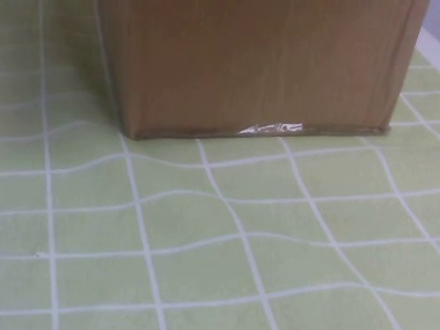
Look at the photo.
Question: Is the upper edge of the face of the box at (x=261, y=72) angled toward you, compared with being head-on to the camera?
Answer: yes

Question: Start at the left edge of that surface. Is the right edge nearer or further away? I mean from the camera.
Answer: further away

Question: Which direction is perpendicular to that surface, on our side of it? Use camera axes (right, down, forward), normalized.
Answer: [0.18, 0.51, -0.84]

